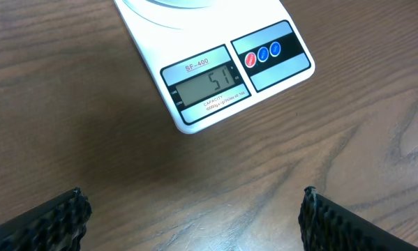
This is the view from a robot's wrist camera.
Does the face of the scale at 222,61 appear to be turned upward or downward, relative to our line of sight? Up
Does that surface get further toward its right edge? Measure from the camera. Yes
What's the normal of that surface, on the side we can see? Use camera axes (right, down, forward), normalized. (0.20, -0.16, -0.97)
